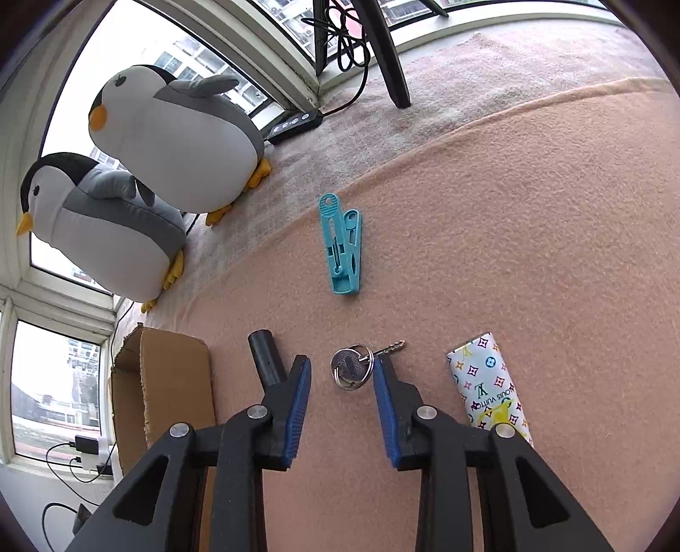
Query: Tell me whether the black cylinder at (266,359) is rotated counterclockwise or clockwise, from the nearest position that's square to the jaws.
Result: CCW
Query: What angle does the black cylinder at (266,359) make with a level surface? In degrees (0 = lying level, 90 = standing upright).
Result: 1 deg
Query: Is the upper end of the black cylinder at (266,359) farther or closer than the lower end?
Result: Farther
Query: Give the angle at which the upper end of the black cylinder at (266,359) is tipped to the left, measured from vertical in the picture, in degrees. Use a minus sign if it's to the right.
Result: 18
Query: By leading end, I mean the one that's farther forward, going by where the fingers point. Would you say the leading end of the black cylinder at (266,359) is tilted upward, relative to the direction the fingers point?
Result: Yes
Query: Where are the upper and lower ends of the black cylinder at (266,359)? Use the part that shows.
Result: (257,330) and (276,387)
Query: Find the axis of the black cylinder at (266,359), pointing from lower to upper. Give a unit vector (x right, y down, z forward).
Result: [-0.39, -0.74, 0.55]
